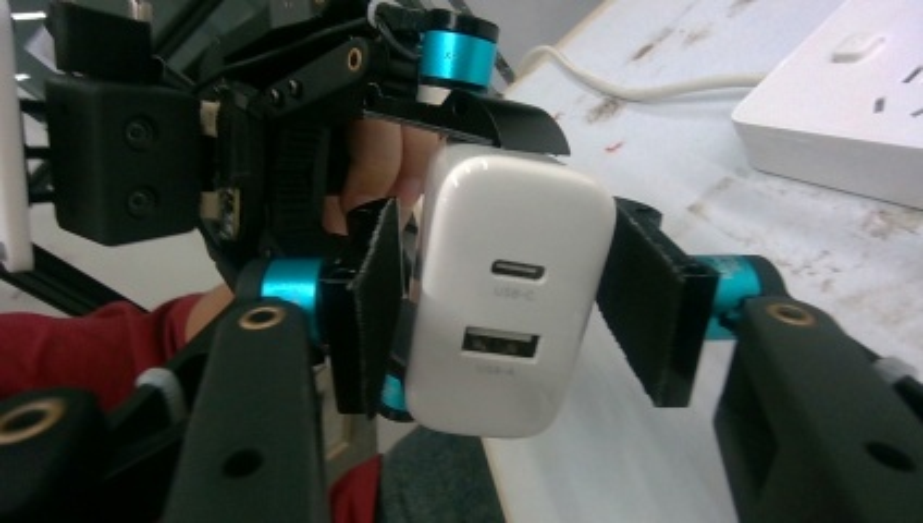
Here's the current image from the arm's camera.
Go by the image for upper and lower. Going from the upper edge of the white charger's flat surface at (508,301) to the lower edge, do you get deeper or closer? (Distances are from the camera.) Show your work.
Normal (right, down, forward): (0.05, 0.28, -0.96)
Result: Deeper.
